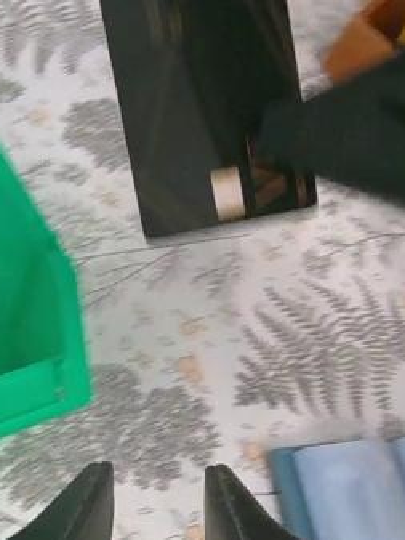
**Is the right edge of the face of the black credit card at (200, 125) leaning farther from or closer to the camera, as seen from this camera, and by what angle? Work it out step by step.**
Normal (right, down, forward): x=-0.09, y=0.01, z=-1.00
Result: 5° closer to the camera

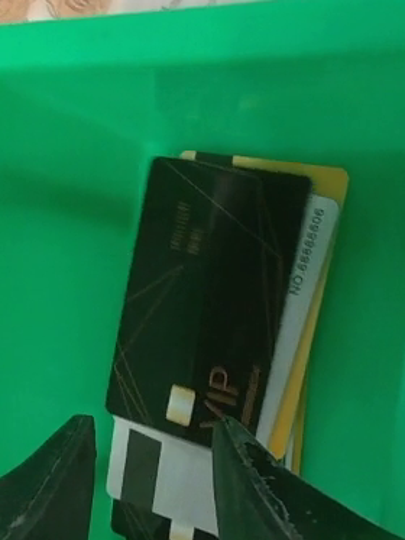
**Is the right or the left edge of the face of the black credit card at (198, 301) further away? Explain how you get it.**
Normal (right, down, forward): x=-0.39, y=-0.03, z=-0.92
Result: the left edge

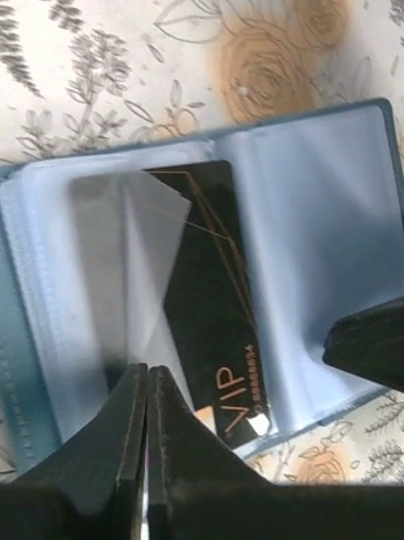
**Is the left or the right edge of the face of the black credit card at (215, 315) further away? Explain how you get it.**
Normal (right, down, forward): x=0.60, y=-0.02, z=-0.80
Result: the right edge

